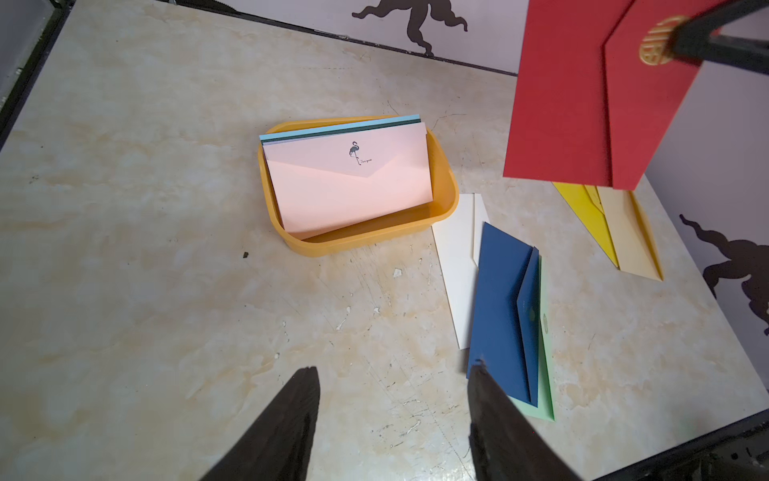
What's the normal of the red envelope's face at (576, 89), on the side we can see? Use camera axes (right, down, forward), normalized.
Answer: x=-0.43, y=0.67, z=-0.60
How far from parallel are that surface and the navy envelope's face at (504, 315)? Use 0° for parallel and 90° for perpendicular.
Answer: 82°
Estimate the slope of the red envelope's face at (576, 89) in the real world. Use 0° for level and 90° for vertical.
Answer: 80°
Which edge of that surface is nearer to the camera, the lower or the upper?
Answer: the upper edge
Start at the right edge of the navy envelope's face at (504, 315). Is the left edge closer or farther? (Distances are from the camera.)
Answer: closer
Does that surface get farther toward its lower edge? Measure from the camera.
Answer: no
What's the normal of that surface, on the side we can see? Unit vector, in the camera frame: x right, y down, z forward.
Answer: x=0.30, y=-0.38, z=-0.87
